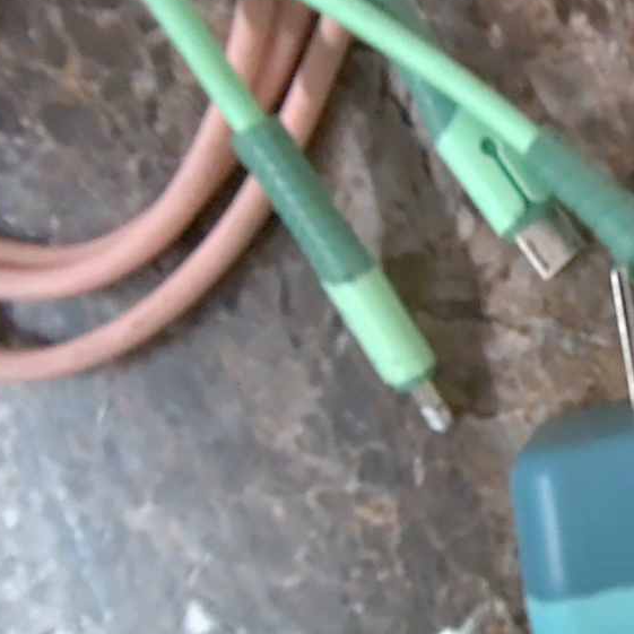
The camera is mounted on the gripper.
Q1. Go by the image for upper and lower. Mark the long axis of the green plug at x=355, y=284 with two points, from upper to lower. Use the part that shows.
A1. x=252, y=124 and x=448, y=429

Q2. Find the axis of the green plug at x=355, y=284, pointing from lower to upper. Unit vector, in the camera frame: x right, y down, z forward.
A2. x=-0.53, y=-0.85, z=0.00

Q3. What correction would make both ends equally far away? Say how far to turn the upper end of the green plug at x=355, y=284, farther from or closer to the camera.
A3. turn it 1° closer to the camera

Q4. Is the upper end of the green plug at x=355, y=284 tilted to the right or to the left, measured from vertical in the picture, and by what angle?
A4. 33° to the left

